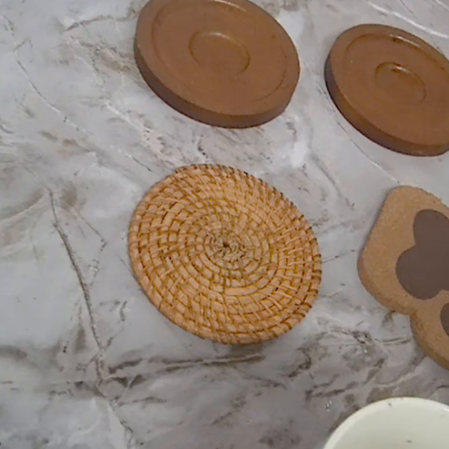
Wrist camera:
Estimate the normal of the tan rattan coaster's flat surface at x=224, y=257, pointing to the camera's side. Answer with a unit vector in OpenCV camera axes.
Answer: [0.25, -0.58, -0.78]
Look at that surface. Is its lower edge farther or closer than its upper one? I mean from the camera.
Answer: Closer.
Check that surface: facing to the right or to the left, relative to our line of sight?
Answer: To the right.
